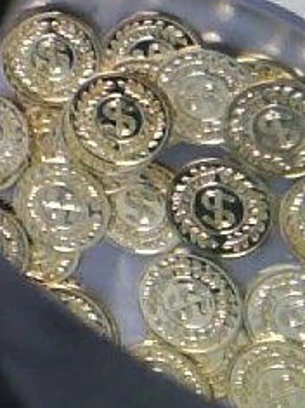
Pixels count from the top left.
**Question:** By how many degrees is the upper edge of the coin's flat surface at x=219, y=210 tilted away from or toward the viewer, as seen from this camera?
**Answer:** Toward by 9 deg.

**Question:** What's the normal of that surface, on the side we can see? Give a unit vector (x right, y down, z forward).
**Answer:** (-0.05, 0.15, -0.99)

